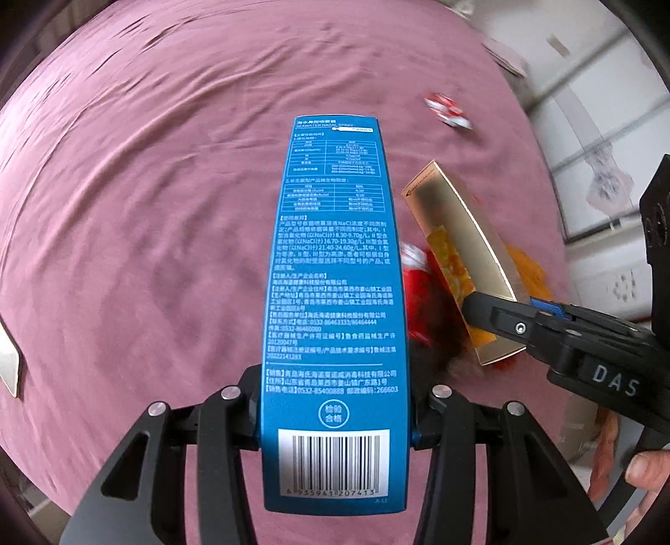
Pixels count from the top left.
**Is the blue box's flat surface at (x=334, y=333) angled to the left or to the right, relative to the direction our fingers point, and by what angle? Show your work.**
Normal (right, down, forward): (-0.01, -0.40, -0.92)
Fingers: (-0.01, -0.24, 0.97)
Result: Left by 2°

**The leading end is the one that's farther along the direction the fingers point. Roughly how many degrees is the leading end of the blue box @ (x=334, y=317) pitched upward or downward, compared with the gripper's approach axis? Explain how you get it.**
Ends: upper (x=331, y=114); lower (x=338, y=517)
Axis, lower to upper (right, down, forward): (-0.02, -0.92, 0.40)
Fingers: (-0.01, -0.24, 0.97)
Result: Up by 53°

